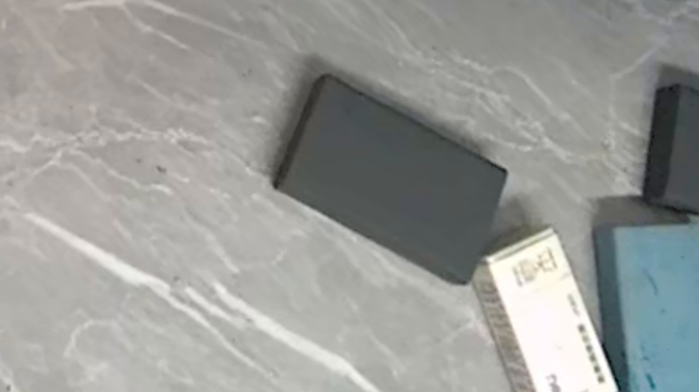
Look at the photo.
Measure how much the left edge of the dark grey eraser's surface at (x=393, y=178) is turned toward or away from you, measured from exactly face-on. 20 deg toward me
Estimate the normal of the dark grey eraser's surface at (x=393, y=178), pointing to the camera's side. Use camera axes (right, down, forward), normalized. x=0.32, y=-0.05, z=-0.95
